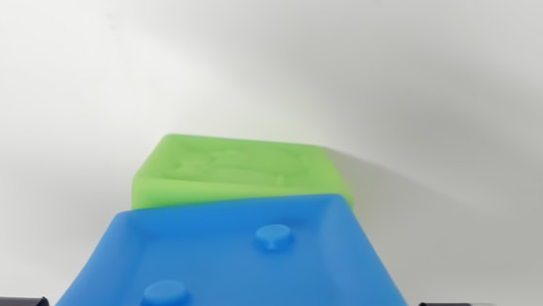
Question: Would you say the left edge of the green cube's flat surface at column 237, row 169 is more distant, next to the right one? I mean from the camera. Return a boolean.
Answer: false

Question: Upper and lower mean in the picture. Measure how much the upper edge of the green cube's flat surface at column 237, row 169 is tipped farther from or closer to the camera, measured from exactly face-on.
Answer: farther by 73 deg

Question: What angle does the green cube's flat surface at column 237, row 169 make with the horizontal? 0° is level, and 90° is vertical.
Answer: 87 deg

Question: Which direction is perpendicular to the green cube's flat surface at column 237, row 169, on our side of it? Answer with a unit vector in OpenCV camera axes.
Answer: [0.10, -0.96, -0.25]

